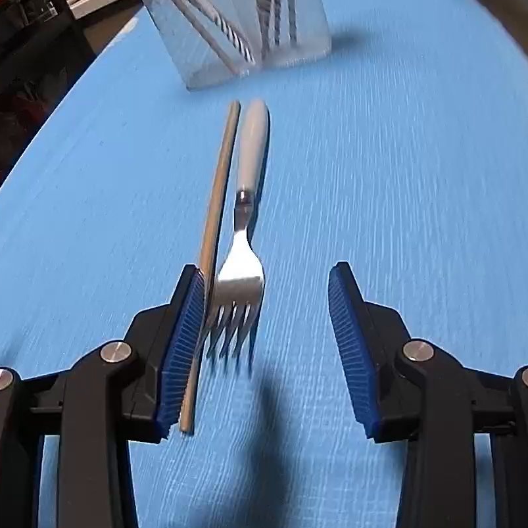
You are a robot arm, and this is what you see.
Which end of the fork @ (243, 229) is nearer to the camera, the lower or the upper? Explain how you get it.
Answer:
Ends: lower (230, 358); upper (256, 99)
Axis, upper to lower (right, down, forward): [-0.05, 0.85, -0.52]
Result: the lower end
